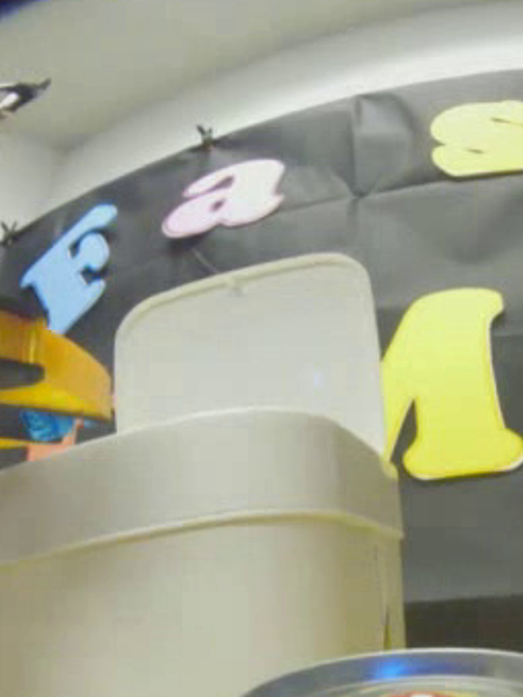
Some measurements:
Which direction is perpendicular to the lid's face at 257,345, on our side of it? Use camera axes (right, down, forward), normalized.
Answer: [-0.38, -0.30, -0.87]
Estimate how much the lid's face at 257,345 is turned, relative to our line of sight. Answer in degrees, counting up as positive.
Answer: 19
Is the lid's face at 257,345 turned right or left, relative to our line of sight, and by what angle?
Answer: left by 24°
